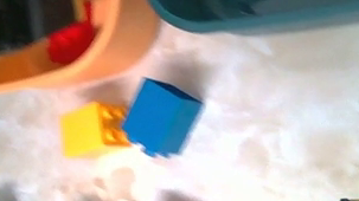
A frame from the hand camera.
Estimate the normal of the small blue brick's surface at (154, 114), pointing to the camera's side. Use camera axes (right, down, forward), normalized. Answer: x=-0.51, y=-0.10, z=-0.86
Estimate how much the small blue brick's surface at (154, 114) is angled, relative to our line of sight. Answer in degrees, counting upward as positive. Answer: 5
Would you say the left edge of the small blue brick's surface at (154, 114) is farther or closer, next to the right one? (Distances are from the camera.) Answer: Farther
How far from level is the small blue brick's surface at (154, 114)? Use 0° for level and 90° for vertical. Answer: 1°
